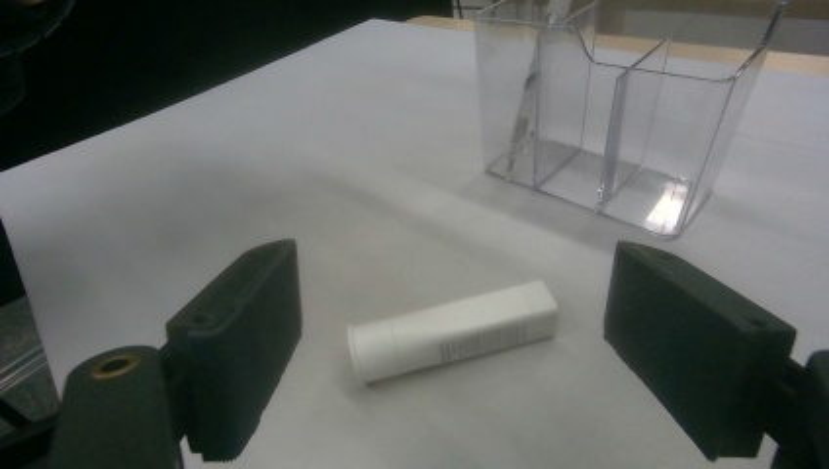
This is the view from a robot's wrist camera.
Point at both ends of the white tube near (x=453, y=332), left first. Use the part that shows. (x=352, y=361) and (x=556, y=303)
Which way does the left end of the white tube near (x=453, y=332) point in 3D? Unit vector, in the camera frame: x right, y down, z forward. (-0.96, 0.24, -0.12)
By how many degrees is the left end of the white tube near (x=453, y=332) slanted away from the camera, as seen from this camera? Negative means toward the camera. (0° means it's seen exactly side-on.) -9
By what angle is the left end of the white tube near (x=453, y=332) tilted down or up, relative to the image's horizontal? 16° down
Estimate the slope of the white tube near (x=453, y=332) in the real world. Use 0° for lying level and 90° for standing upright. 2°
